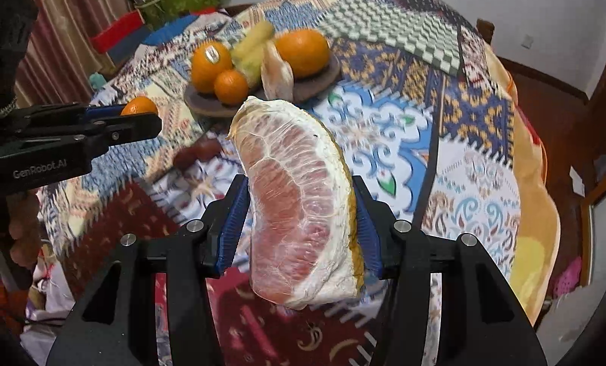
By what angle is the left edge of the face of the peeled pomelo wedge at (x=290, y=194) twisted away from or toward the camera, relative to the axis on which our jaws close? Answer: Away by 22°
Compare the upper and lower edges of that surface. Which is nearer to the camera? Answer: Lower
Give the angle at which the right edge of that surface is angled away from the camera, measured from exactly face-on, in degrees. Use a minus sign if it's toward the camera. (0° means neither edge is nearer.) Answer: -24
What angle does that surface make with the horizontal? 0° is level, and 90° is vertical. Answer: 18°
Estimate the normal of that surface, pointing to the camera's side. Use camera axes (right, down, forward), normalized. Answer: [-0.34, -0.31, -0.89]
